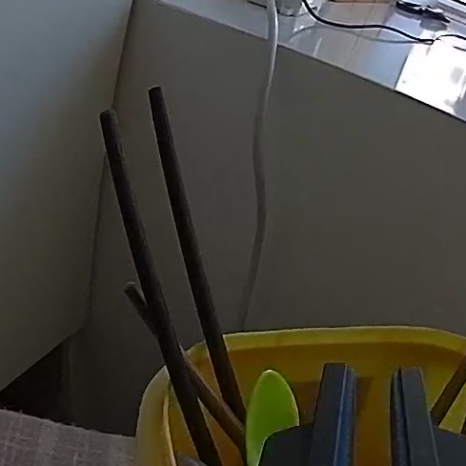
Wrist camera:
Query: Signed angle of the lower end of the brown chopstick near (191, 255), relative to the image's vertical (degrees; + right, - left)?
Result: 14
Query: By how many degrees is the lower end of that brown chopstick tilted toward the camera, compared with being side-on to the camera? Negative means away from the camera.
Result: -12
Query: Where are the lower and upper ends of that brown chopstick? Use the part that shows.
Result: (238, 420) and (155, 87)
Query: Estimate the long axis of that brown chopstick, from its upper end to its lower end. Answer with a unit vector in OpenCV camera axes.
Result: (0.22, 0.96, 0.18)
